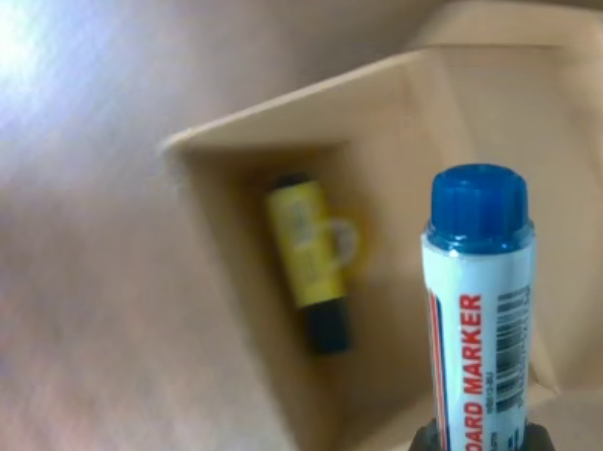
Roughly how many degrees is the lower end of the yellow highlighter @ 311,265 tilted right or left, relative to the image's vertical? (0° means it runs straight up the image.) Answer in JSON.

{"direction": "right", "degrees": 15}

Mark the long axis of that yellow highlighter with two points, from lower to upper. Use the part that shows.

334,352 and 288,174

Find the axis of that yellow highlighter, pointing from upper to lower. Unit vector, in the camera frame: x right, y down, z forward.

x=0.23, y=0.97, z=-0.09

